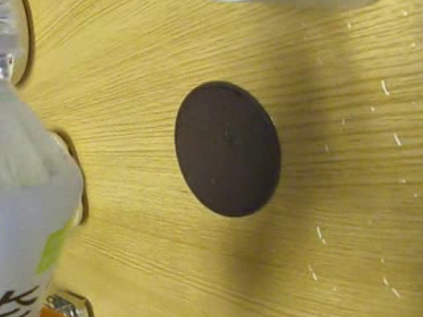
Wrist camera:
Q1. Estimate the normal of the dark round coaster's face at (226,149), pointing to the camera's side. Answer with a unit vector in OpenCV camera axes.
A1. x=-0.65, y=0.24, z=-0.72

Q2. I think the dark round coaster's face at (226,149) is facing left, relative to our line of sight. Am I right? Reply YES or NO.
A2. YES

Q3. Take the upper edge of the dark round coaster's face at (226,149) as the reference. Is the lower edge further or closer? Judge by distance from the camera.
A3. further

